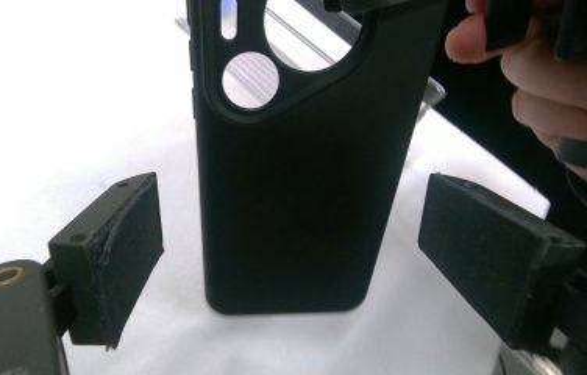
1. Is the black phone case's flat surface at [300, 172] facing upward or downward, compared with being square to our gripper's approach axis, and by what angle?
Down by 9°.
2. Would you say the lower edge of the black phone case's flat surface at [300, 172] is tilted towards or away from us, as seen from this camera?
Away.
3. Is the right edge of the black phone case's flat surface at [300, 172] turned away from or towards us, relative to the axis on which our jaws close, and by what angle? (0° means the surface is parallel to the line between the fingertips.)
Away by 6°.
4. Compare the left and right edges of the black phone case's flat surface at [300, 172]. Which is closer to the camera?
Left.
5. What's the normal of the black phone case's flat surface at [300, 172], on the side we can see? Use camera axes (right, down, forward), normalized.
x=0.21, y=0.46, z=-0.87
